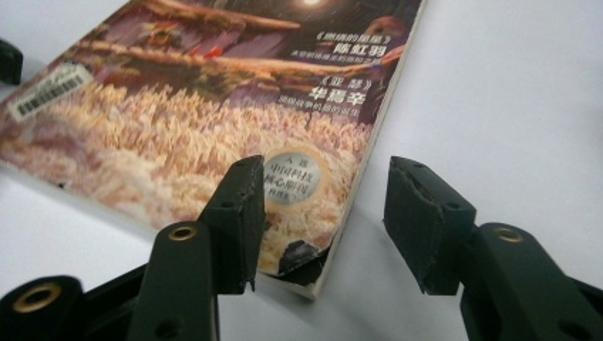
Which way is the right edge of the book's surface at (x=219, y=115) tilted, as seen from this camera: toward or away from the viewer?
Toward the viewer
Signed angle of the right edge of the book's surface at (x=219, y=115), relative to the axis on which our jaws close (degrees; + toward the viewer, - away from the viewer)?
5
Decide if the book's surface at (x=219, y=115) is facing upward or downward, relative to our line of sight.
Upward
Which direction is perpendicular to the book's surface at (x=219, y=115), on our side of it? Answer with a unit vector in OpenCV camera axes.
(-0.08, -0.53, -0.85)
